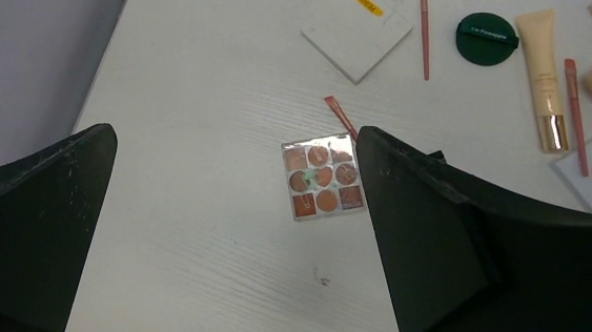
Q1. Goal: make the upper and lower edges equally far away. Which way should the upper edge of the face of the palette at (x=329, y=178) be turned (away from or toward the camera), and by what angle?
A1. Turn it 2 deg toward the camera

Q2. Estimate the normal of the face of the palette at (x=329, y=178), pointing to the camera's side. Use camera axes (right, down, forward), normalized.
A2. x=-0.09, y=-0.07, z=-0.99

